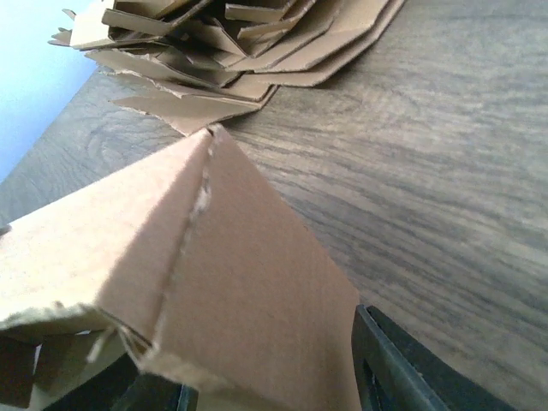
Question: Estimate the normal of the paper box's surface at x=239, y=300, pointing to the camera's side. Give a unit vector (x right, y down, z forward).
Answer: [0.84, -0.29, -0.46]

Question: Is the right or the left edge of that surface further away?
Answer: the right edge

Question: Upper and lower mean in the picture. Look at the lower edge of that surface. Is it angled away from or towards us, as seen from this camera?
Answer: towards us

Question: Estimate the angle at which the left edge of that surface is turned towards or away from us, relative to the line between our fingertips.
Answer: towards us by 57°

